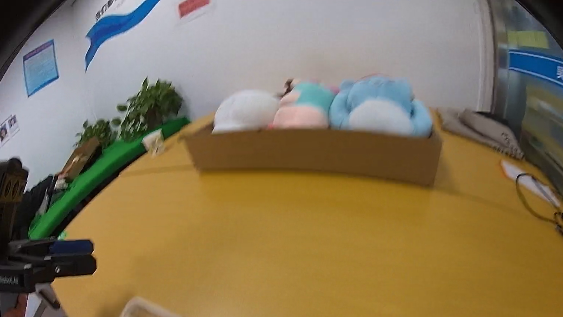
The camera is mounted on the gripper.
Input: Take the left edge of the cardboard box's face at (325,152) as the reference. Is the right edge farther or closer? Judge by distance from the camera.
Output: closer
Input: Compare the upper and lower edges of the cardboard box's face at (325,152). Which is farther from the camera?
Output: the lower edge
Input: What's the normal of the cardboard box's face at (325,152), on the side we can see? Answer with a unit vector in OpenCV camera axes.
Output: [-0.33, 0.48, -0.81]
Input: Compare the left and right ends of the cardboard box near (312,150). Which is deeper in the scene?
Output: the left end
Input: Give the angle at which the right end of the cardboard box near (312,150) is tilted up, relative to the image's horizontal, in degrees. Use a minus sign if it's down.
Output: -3
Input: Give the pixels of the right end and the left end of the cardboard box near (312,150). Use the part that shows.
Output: (439,168) and (183,156)
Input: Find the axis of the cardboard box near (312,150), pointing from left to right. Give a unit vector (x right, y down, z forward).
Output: [0.93, 0.02, -0.37]
